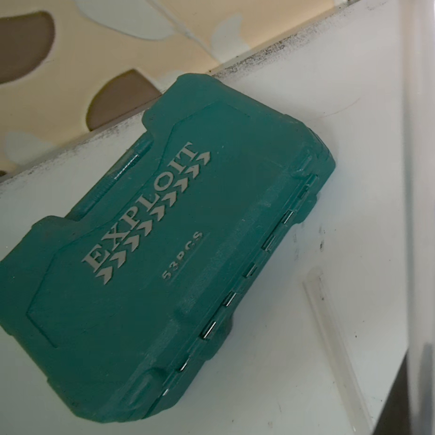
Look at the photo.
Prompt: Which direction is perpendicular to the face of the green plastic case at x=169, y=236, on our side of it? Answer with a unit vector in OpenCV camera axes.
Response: (-0.63, -0.34, -0.70)

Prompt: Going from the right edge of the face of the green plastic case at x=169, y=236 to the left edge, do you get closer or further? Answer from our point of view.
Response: further

